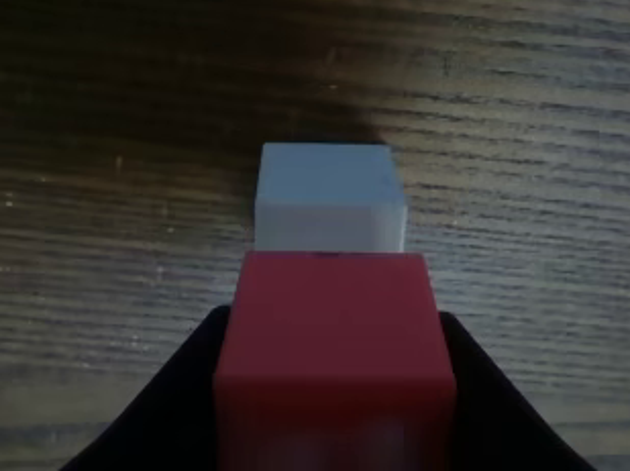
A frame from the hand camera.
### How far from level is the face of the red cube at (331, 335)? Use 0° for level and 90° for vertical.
87°

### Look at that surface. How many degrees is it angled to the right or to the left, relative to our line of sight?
2° right

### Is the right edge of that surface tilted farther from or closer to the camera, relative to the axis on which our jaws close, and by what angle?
0°

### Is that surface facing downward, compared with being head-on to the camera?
nope

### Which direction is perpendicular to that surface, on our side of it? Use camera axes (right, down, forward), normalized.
(0.02, -0.85, -0.53)

